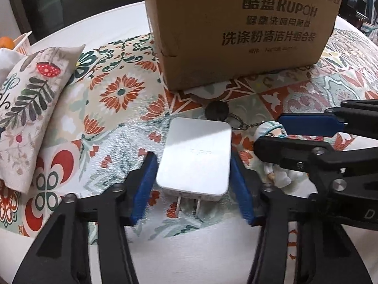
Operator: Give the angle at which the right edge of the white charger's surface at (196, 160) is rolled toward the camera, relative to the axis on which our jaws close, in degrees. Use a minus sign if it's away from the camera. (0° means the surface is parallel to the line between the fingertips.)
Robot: 2
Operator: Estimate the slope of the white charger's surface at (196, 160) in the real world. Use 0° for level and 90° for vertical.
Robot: 1 degree
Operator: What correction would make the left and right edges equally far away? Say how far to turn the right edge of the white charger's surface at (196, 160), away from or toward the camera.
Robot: 0 degrees
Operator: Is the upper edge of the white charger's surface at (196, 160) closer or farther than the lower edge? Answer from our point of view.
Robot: farther
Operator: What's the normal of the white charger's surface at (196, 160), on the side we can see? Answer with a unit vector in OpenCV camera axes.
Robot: [-0.03, -0.47, -0.88]
